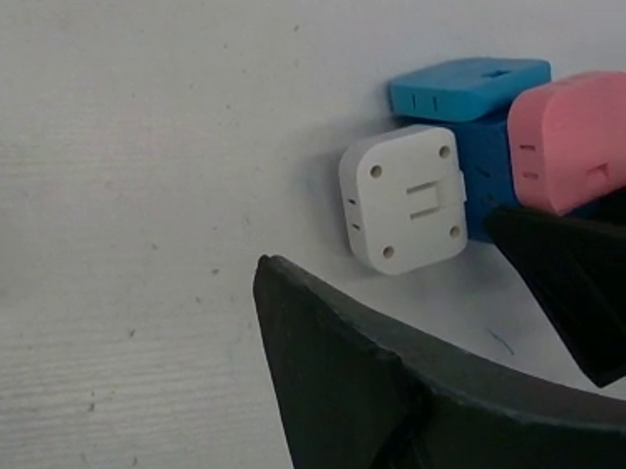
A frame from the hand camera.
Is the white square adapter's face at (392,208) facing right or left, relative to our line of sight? right
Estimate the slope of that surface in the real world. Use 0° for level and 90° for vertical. 20°
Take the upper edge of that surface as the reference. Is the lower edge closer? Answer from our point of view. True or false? false
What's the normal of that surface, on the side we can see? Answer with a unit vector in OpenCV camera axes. (0.43, 0.29, -0.86)
